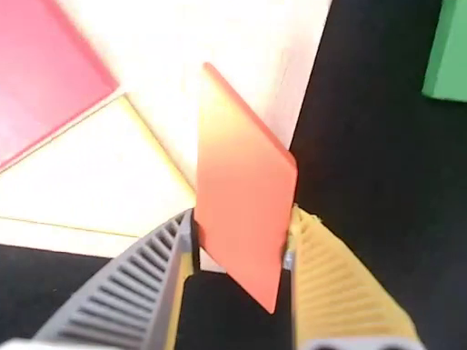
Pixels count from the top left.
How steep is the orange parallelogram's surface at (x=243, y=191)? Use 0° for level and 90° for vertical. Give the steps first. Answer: Normal (right, down, forward): x=-0.43, y=0.37, z=-0.82
Up: x=0.12, y=0.36, z=-0.93
Result: 32 deg
